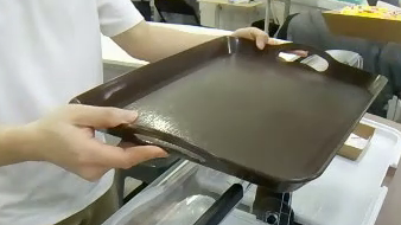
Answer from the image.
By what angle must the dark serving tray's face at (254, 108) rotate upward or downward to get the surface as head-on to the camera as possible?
turn it downward by 65°
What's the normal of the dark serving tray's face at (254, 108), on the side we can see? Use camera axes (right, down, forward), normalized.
[0.01, -0.90, -0.44]
